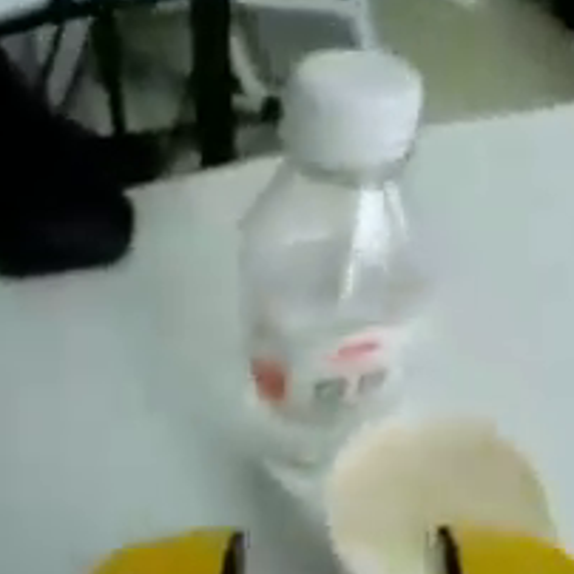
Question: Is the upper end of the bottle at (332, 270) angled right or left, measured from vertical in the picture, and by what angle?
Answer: right by 6°

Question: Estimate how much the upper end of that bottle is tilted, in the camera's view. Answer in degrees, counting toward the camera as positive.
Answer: 35

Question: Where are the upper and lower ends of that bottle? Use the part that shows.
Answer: (354, 49) and (308, 491)

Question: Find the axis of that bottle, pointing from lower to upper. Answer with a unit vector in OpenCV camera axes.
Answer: (0.05, -0.85, -0.53)

